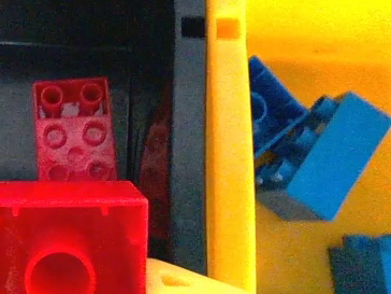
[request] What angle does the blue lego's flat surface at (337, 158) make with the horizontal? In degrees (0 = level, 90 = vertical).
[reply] 1 deg
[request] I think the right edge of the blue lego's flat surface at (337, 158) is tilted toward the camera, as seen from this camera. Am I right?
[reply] No
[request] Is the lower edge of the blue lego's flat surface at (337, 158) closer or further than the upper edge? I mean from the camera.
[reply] Closer
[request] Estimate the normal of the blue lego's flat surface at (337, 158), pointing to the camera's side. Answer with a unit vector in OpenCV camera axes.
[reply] x=0.31, y=-0.16, z=-0.94
